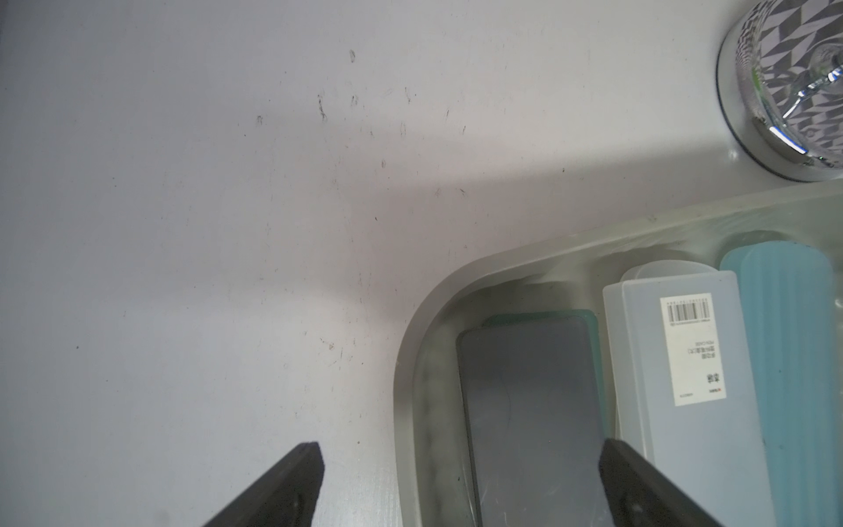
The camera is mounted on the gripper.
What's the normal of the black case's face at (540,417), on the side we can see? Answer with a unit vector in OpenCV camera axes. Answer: (0.06, -0.15, -0.99)
